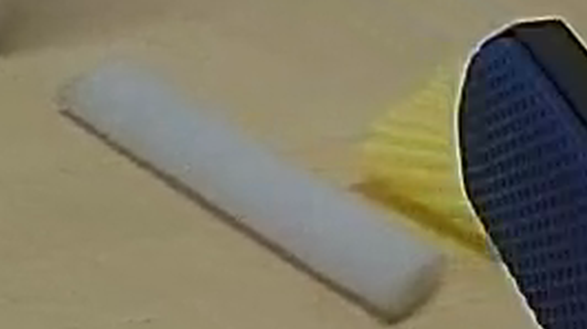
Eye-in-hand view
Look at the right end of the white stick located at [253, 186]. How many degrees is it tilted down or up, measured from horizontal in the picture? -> 33 degrees down
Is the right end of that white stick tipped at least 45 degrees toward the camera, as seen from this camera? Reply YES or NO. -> NO
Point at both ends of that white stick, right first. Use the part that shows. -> [430, 298] and [77, 69]
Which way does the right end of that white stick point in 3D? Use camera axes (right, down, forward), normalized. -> x=0.76, y=0.49, z=-0.44
